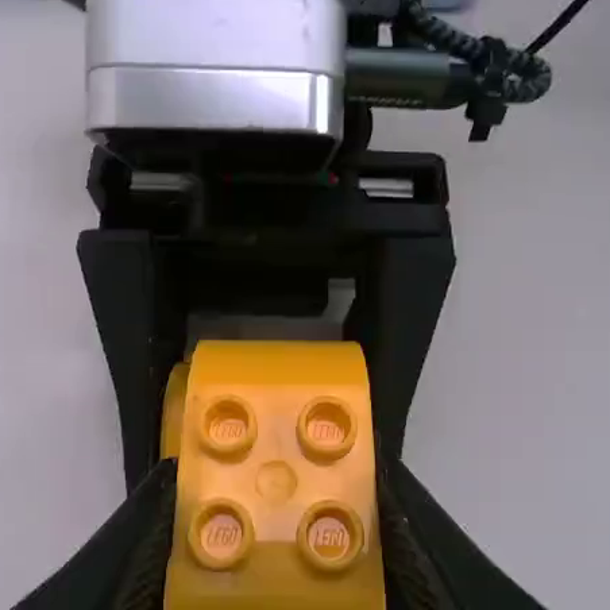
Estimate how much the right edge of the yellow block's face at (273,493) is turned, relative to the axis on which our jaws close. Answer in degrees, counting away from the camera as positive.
1
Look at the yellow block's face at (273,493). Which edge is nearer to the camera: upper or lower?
lower
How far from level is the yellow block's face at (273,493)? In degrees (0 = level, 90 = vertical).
9 degrees
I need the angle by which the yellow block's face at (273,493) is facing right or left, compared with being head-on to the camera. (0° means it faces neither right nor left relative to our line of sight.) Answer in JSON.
{"direction": "right", "degrees": 1}
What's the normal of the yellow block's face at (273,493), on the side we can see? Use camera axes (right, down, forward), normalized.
(0.06, -0.48, -0.88)
